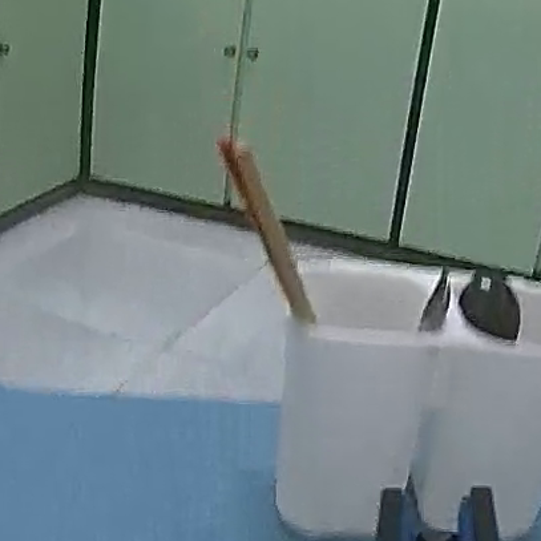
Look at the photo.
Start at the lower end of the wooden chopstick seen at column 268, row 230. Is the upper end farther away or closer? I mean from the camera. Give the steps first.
Ends: upper column 229, row 135; lower column 309, row 325
Axis, lower to upper (right, down, forward): [-0.32, -0.70, -0.64]
Result: closer
